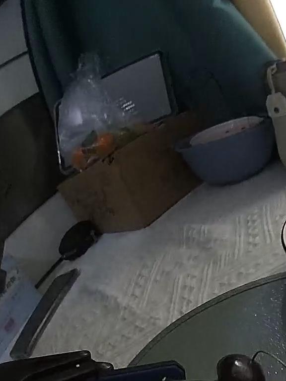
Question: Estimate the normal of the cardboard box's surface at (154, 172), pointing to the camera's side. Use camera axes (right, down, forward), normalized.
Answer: [0.53, -0.08, -0.84]

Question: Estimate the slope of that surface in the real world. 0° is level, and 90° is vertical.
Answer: 87°

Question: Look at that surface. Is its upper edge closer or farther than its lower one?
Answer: farther

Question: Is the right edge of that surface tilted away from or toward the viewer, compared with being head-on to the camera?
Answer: away

